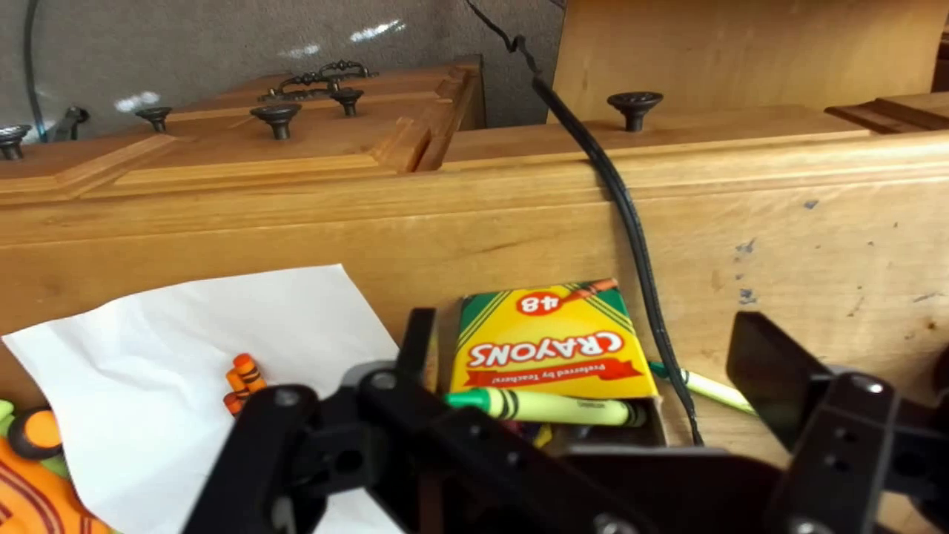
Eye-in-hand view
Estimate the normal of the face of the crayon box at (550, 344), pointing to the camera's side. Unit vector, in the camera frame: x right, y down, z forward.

(-0.16, -0.88, -0.44)

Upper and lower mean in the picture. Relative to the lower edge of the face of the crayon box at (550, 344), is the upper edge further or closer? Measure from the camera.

Further

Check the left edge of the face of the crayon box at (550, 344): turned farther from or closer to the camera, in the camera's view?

Farther

